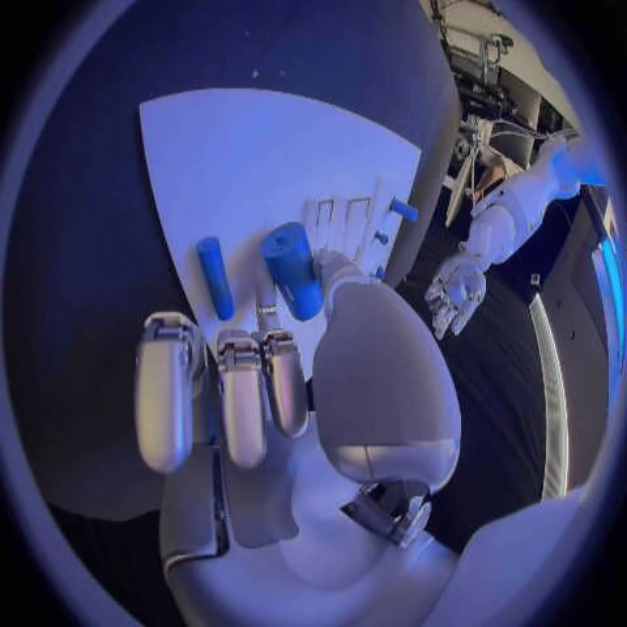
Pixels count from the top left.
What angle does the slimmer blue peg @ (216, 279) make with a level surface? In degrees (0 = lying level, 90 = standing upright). 1°
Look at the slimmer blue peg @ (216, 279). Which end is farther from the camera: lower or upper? The lower end
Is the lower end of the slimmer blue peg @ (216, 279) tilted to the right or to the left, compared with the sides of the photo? To the right
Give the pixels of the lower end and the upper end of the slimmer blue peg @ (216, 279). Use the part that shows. (228, 320) and (205, 237)
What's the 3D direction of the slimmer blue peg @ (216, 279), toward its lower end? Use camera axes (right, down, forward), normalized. [-0.05, 0.71, 0.70]
